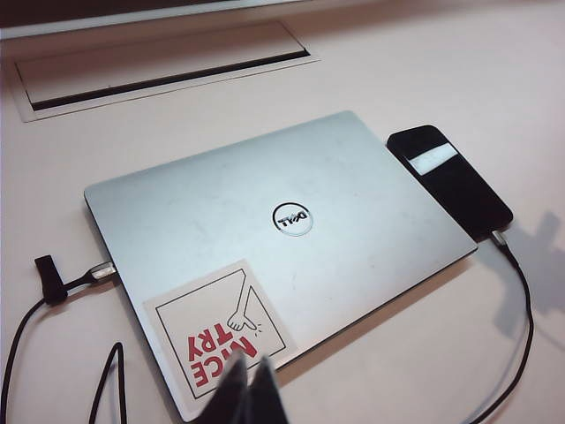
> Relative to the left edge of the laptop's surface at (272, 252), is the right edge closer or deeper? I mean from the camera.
deeper
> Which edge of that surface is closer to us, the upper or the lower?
lower
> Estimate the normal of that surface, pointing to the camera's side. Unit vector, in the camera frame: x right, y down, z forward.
(0.17, -0.59, -0.79)
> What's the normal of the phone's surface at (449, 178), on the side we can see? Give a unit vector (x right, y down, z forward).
(0.16, -0.59, -0.79)
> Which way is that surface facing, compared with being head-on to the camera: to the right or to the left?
right
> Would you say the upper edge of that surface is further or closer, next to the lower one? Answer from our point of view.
further
